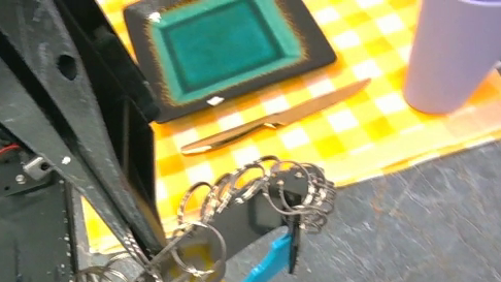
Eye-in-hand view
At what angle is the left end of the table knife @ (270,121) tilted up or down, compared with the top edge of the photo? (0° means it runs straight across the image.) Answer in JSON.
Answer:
{"direction": "down", "degrees": 20}
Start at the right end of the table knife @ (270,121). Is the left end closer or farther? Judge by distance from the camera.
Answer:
closer
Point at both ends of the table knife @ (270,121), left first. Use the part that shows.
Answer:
(182,153) and (371,85)
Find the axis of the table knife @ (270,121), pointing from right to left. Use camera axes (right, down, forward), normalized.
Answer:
x=-0.93, y=0.32, z=-0.17
